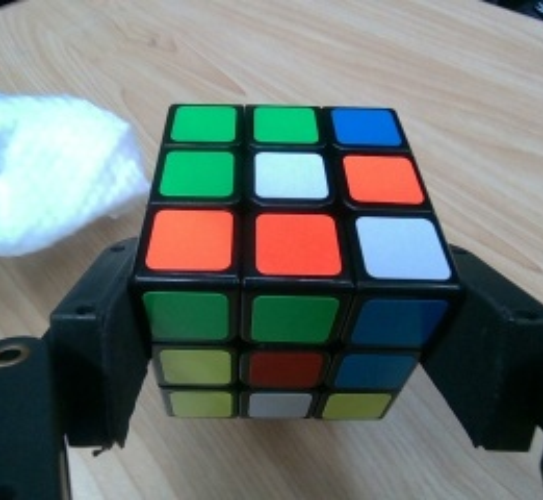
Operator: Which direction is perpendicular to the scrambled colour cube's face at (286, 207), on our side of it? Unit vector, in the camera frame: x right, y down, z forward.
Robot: (0.06, -0.63, -0.77)
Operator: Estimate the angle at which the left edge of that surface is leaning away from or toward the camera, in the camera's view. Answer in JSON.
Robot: {"direction": "toward", "degrees": 7}
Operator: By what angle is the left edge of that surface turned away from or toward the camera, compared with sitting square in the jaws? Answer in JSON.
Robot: {"direction": "none", "degrees": 0}
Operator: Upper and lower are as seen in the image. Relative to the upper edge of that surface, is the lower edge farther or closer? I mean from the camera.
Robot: closer
